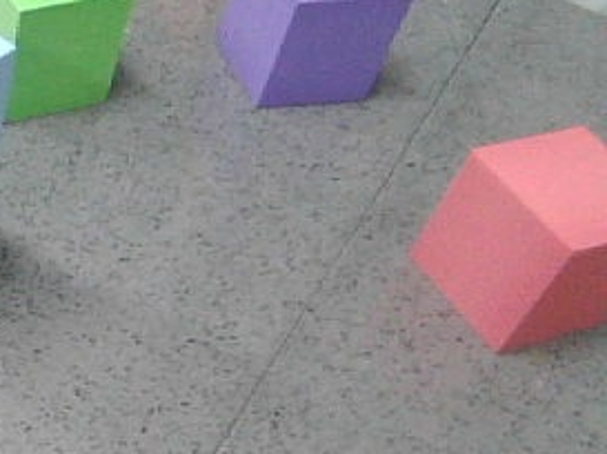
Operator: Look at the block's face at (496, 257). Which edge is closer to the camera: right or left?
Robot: Right.
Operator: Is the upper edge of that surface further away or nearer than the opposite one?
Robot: Nearer.
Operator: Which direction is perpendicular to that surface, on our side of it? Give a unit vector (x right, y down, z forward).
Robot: (-0.78, 0.16, -0.60)
